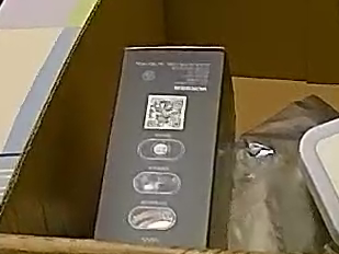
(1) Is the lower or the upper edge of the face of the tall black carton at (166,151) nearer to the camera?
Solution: The lower edge
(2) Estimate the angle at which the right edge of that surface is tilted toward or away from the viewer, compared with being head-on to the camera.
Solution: Toward the viewer by 6°
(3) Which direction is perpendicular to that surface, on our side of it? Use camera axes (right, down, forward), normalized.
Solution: x=-0.08, y=-0.55, z=-0.83
